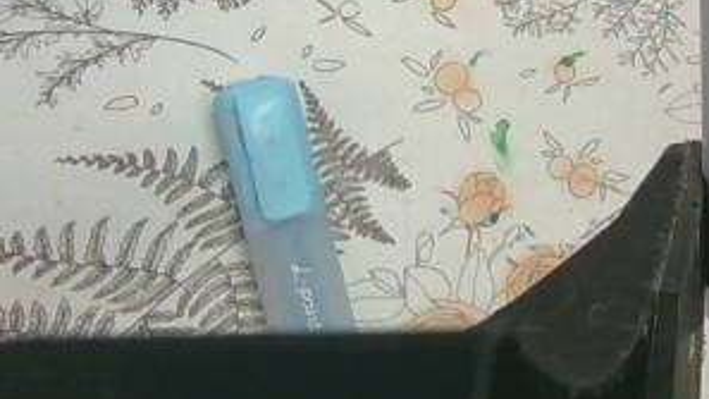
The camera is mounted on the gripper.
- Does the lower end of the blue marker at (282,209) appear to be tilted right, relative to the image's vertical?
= yep
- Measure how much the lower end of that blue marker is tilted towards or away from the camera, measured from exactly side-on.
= 0°
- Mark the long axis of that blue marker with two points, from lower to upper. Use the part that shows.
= (310,341) and (254,79)
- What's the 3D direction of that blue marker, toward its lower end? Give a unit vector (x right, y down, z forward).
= [0.22, 0.97, 0.01]
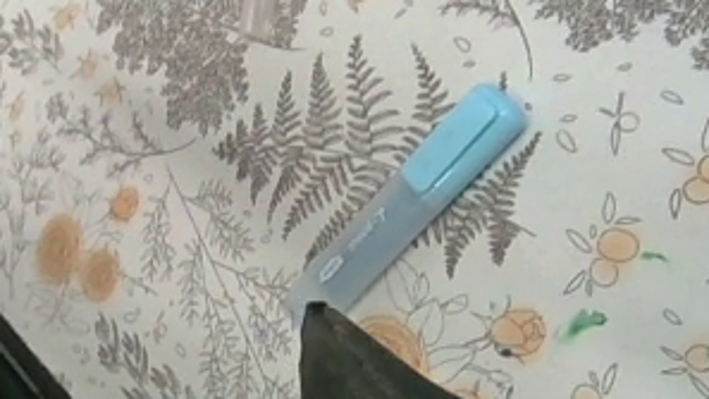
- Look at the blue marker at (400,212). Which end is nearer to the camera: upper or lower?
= upper
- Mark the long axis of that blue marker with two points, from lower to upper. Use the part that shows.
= (295,319) and (509,98)
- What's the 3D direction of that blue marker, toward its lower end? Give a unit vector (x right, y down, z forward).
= [-0.62, 0.69, 0.38]
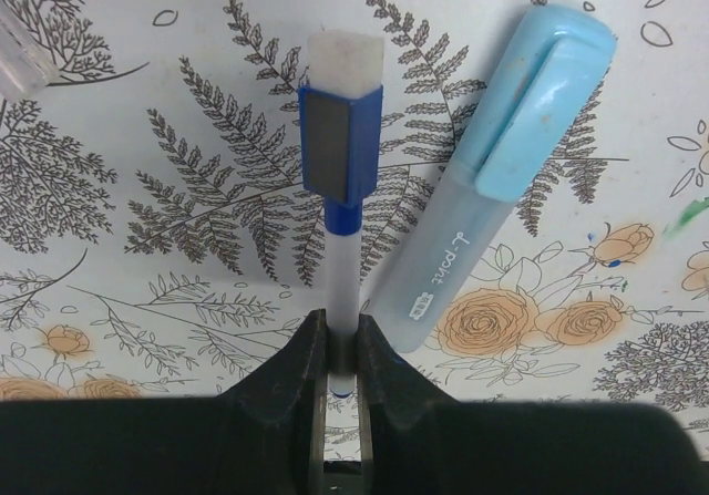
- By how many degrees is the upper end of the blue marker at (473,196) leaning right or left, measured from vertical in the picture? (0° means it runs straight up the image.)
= 29° right
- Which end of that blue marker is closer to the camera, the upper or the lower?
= upper
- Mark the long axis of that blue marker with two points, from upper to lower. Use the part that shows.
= (577,11) and (389,345)
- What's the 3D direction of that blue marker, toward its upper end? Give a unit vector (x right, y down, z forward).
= [0.26, -0.72, -0.64]
